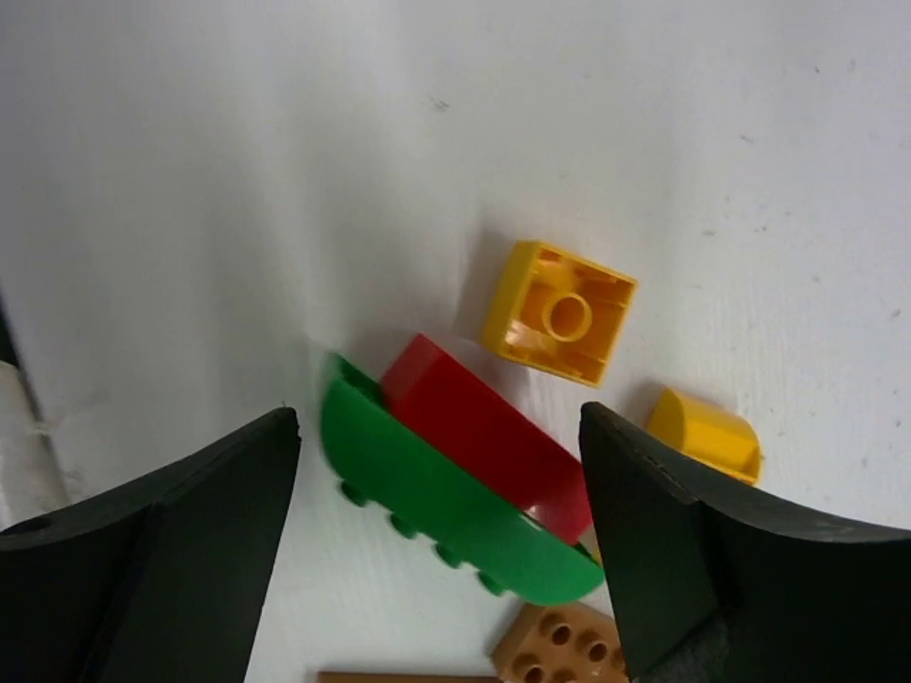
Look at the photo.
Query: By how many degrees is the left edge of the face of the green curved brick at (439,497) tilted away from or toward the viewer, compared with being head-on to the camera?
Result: 11° toward
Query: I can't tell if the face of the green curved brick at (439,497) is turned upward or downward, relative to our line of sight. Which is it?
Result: Down
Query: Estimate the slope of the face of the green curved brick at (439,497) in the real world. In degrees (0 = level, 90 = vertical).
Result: 2°
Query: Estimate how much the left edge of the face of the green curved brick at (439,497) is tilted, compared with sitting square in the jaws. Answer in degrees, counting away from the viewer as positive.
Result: -12
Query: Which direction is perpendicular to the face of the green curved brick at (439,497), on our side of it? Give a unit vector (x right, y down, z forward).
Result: x=0.20, y=0.19, z=-0.96
